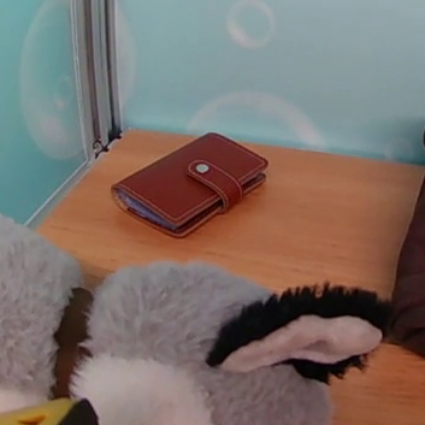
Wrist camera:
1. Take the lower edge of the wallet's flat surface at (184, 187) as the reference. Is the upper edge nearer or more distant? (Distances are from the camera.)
More distant.
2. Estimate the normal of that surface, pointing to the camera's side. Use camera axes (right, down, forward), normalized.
(-0.03, -0.78, -0.62)
